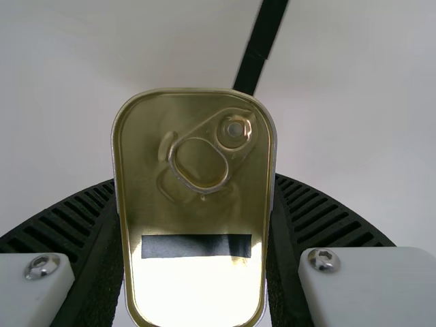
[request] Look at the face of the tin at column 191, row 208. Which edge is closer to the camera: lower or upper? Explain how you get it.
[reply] Normal (right, down, forward): [0.03, 0.15, -0.99]
Result: The upper edge.
